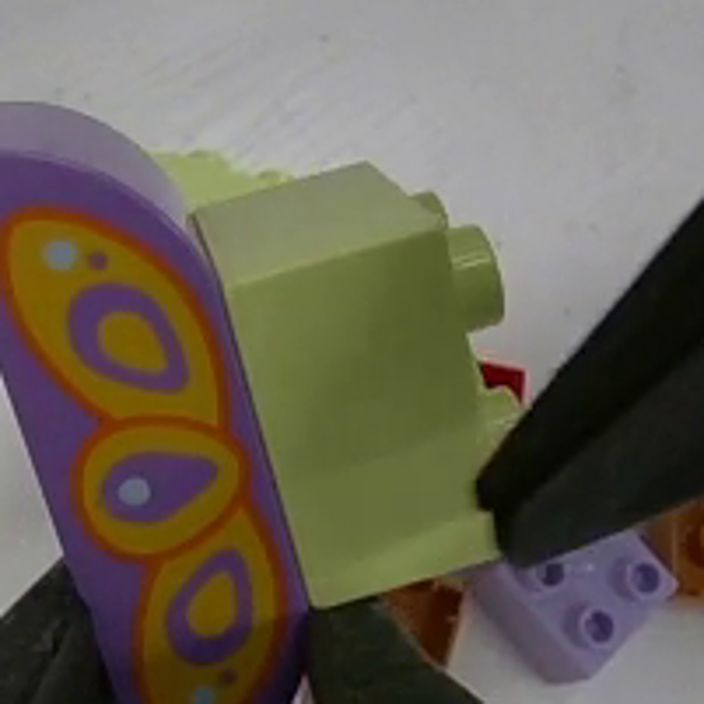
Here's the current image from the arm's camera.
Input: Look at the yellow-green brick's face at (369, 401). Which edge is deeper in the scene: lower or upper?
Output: lower
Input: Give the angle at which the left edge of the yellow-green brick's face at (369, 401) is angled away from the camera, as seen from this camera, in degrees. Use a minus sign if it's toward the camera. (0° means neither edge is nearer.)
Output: -13
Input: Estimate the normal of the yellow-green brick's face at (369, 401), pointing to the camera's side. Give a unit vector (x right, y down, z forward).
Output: (0.21, 0.25, -0.95)
